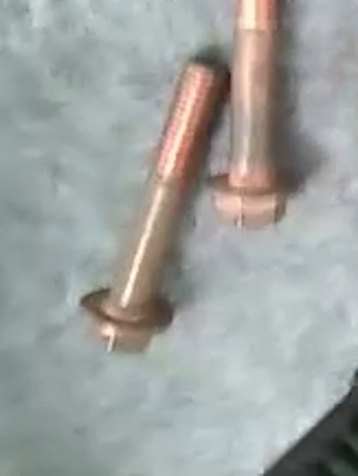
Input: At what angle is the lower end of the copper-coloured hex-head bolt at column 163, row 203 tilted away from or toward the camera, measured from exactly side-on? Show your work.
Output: Ends: lower column 114, row 350; upper column 209, row 63
Axis, upper to lower (right, down, forward): (-0.25, 0.87, 0.43)
Result: 25° away
